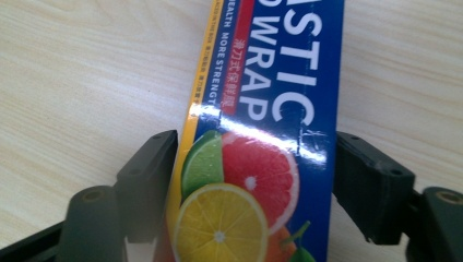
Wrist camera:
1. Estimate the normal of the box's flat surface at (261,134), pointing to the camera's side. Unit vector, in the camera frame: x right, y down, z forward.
[-0.12, -0.23, -0.97]
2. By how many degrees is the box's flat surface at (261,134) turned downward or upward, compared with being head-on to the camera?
Up by 12 deg.
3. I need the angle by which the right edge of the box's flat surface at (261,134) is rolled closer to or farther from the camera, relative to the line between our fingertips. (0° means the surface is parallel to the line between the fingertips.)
Closer by 7 deg.
